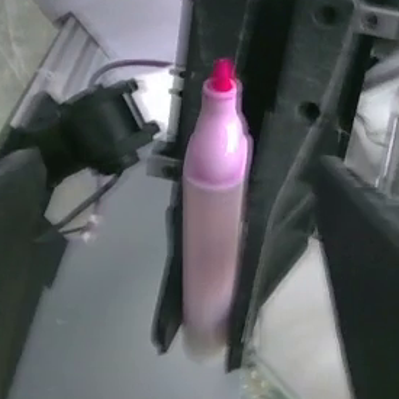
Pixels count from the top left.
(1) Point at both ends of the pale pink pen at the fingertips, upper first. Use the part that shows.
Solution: x=224, y=59 and x=201, y=357
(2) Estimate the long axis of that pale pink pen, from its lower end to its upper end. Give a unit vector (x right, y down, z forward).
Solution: x=0.05, y=-0.77, z=-0.63
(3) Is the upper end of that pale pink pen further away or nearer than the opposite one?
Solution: nearer
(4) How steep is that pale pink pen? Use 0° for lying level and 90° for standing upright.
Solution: 35°
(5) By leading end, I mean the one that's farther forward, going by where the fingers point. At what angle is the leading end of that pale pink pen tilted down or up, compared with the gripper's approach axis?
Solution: 69° up
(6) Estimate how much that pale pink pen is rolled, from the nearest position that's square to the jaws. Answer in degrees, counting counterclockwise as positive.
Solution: -3
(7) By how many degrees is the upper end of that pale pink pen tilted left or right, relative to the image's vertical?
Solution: 4° right
